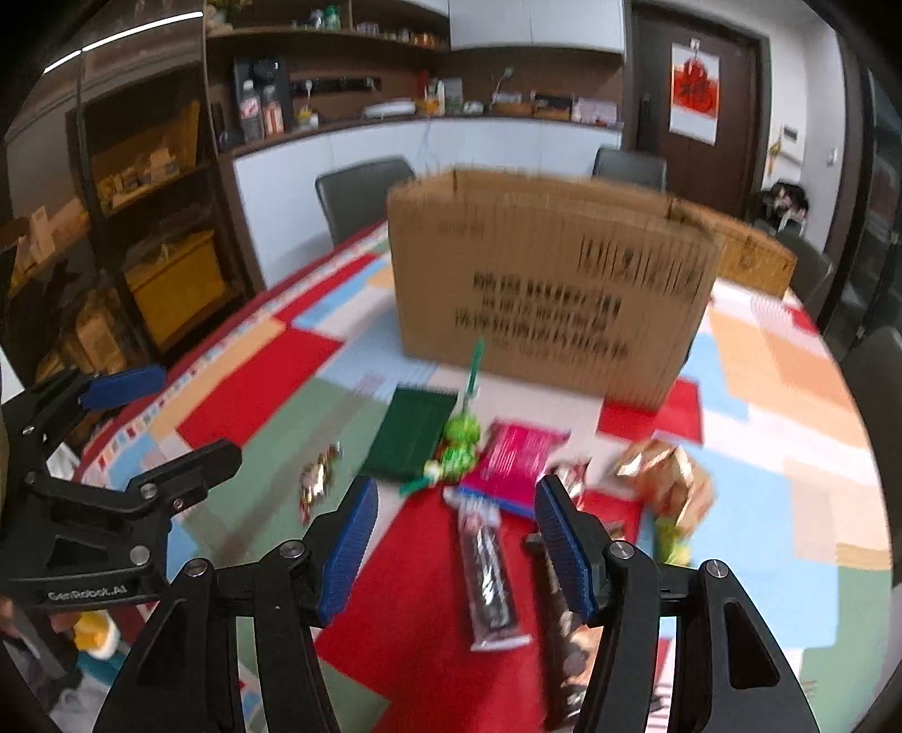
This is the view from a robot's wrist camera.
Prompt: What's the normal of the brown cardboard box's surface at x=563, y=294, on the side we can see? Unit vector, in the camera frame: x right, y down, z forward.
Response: (-0.36, 0.64, -0.68)

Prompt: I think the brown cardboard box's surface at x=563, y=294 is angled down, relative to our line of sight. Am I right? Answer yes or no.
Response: Yes.

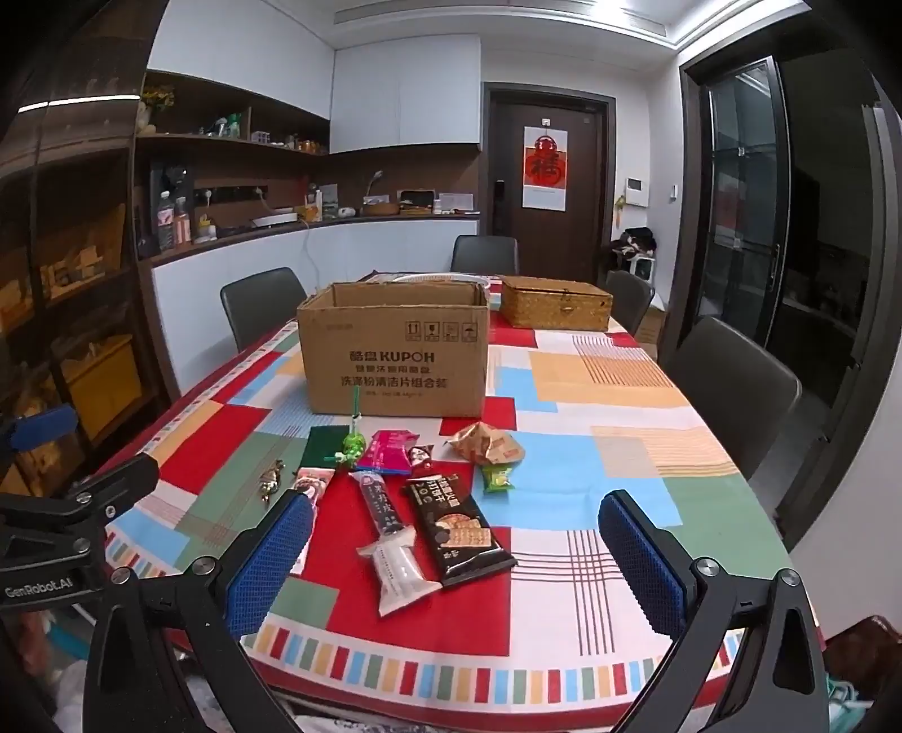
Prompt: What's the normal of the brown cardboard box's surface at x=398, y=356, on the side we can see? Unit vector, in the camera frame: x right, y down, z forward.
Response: (-0.02, 0.45, -0.89)

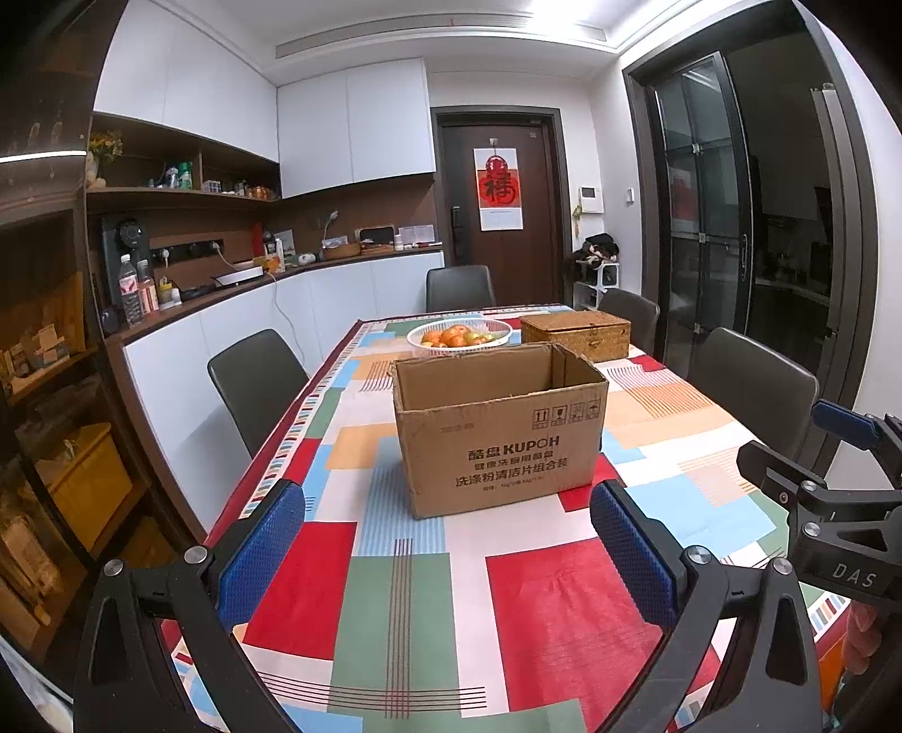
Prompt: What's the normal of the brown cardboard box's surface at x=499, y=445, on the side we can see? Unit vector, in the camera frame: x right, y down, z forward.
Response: (0.15, 0.37, -0.92)

